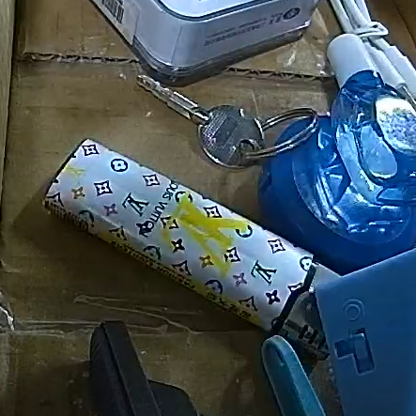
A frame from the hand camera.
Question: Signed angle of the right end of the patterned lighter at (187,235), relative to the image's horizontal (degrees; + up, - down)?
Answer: -30

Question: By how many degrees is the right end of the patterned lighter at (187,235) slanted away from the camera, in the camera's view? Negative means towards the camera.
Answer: -4

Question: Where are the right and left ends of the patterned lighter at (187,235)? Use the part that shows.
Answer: (313,309) and (60,163)

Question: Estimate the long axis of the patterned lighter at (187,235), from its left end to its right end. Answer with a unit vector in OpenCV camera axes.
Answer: [0.87, 0.48, -0.06]

